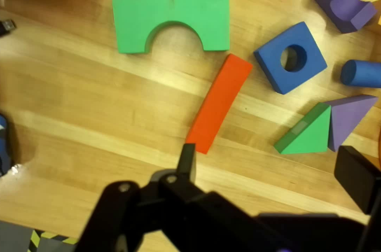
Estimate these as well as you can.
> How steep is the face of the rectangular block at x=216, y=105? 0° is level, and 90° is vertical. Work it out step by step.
Normal (right, down, forward): [-0.05, 0.24, -0.97]
Up: [-0.04, 0.23, -0.97]
Result: 0 degrees.
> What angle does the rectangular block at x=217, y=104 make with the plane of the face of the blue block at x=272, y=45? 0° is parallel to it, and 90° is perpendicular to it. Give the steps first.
Ends: upper x=240, y=58; lower x=194, y=149
Axis, lower to upper (right, down, forward): [0.43, -0.87, -0.24]
Other normal: [-0.03, 0.23, -0.97]
Result: 1 degree.
